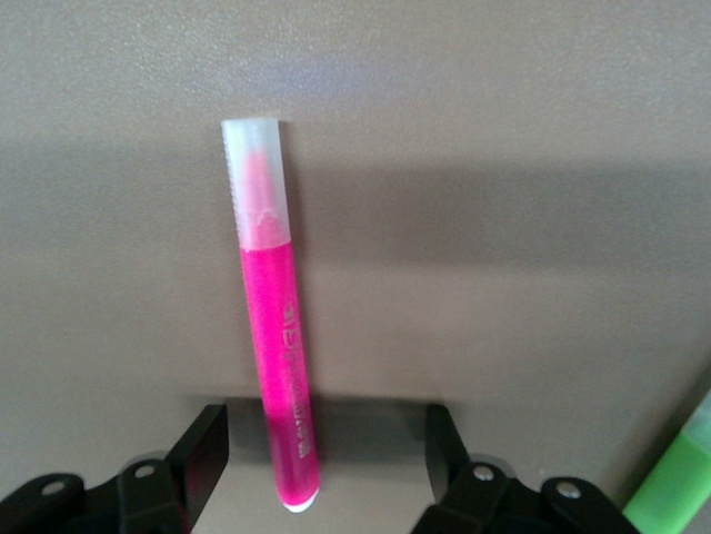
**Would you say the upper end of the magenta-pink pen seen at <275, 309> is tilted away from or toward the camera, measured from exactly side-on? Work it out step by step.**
Ends: upper <252, 119>; lower <301, 511>
Axis, lower to upper (right, down, forward): [-0.06, -0.96, -0.28]
Result: toward

